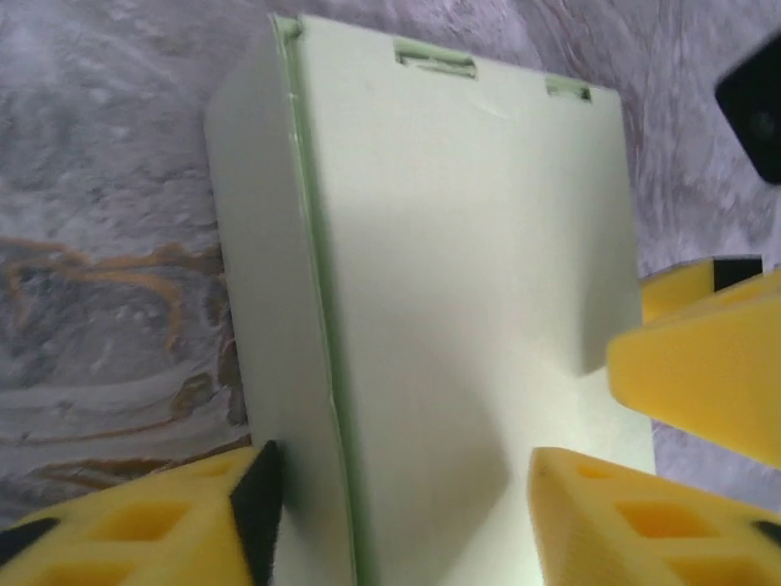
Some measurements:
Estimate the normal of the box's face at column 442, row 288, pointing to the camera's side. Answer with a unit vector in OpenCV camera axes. (0.58, -0.04, -0.82)
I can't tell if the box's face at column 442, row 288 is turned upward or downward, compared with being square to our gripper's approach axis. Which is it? Up.
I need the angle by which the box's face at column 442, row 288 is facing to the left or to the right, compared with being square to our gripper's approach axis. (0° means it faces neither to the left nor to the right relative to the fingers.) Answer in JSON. {"direction": "right", "degrees": 40}
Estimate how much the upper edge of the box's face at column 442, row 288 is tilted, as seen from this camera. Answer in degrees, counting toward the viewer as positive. -3
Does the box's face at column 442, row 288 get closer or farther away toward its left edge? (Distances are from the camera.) Closer.
